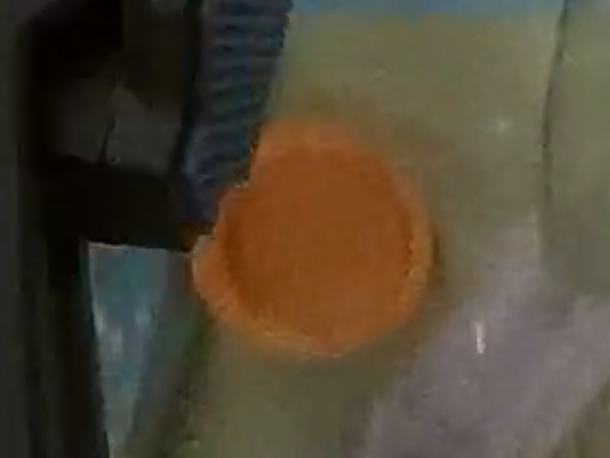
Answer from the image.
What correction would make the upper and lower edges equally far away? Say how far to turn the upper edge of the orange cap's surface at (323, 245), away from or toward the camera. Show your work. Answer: Normal (right, down, forward): (-0.31, 0.03, -0.95)
Result: turn it away from the camera by 3 degrees
